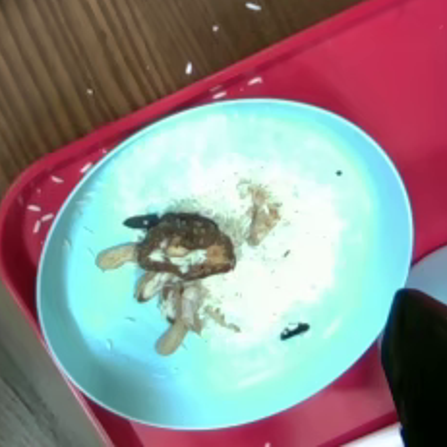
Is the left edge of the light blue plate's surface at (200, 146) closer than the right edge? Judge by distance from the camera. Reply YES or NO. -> YES
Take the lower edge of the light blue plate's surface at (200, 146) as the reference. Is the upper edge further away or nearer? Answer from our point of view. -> Nearer.
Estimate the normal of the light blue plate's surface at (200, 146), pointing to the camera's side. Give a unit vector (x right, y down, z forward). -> x=0.32, y=0.50, z=-0.81
